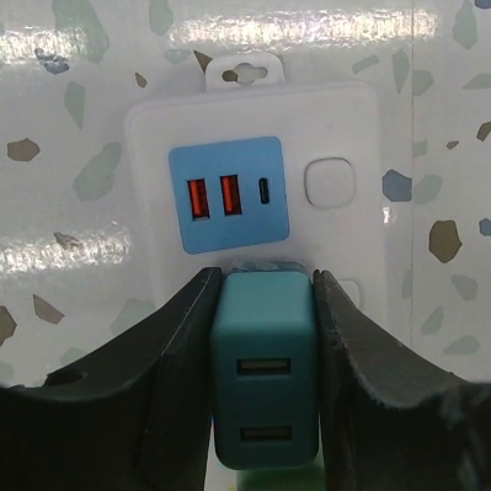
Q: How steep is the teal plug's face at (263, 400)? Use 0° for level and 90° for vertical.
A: 7 deg.
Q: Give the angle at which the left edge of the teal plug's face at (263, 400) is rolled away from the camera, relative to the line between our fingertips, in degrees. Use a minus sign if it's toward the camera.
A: -4
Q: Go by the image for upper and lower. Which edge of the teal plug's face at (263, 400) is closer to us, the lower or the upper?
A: The upper edge.
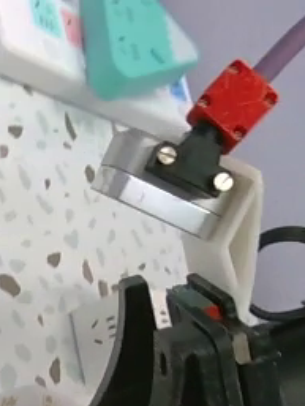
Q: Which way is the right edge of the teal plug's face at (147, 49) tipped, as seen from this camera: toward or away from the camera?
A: Away from the camera.
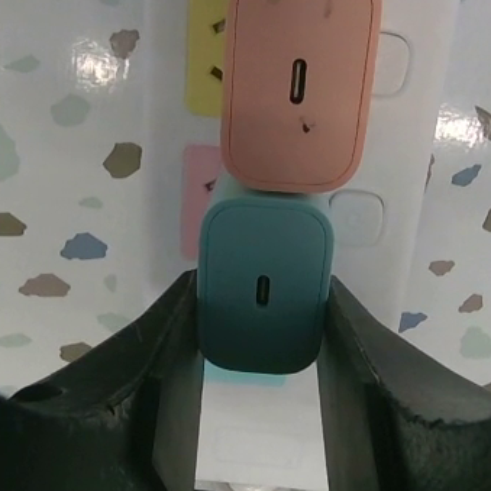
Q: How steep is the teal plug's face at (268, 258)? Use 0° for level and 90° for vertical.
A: 4 deg.
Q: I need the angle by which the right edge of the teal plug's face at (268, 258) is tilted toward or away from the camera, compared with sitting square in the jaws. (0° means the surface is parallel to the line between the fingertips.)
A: Toward the camera by 3 deg.
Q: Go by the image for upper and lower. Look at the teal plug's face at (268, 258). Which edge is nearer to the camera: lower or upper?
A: The upper edge.
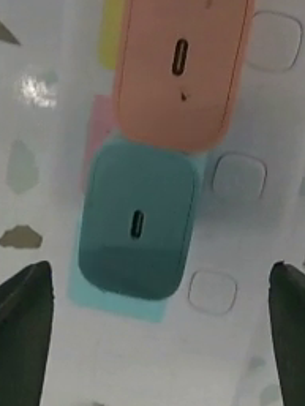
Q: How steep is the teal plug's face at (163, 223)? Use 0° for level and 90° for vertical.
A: 4 deg.
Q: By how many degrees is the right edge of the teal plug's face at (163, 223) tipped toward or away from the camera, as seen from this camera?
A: Toward the camera by 8 deg.
